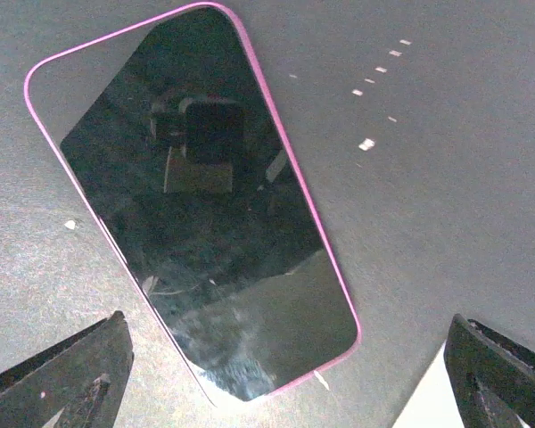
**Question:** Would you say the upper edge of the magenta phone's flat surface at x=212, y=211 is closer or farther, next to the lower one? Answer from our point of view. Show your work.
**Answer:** Normal (right, down, forward): (0.16, 0.24, -0.96)
Result: Closer

